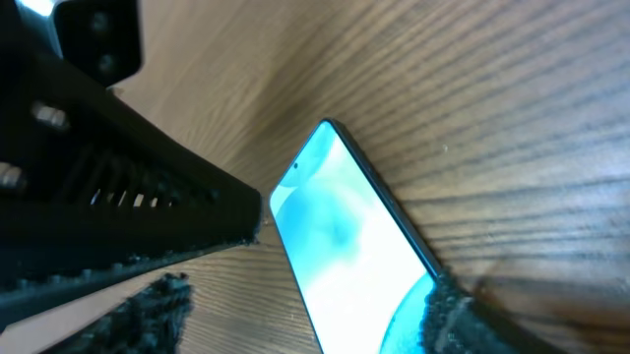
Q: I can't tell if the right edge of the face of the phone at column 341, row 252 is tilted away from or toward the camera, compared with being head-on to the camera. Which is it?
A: toward
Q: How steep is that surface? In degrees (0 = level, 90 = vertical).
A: 2°
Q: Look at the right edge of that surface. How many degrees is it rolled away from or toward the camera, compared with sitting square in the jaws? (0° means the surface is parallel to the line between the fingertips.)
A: 47° toward
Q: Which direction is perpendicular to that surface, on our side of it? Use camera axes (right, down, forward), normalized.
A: [-0.73, -0.16, -0.66]
